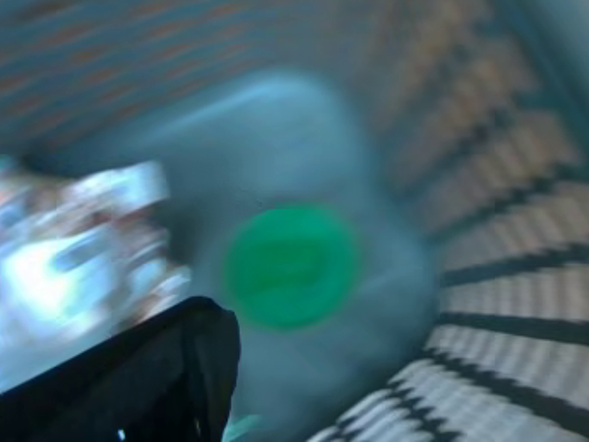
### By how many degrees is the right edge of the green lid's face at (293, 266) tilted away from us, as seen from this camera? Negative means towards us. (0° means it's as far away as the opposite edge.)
0

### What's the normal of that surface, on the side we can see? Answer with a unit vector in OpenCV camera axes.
[-0.01, -0.13, -0.99]

